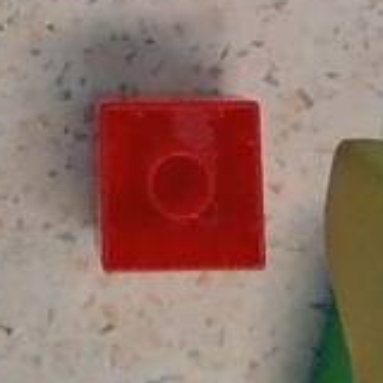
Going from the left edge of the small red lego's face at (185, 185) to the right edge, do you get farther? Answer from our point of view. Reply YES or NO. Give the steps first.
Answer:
Normal (right, down, forward): x=0.21, y=0.19, z=-0.96
Result: YES
